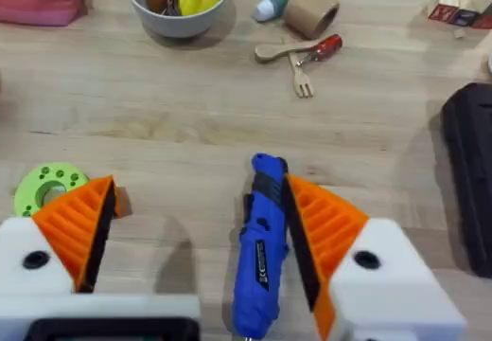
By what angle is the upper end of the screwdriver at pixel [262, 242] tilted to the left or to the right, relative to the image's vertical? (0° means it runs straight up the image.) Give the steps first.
Ends: upper [271, 154]; lower [253, 340]
Result: right by 6 deg
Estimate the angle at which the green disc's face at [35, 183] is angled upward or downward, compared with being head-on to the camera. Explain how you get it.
Normal (right, down, forward): x=0.14, y=-0.34, z=-0.93
Result: up by 19 deg
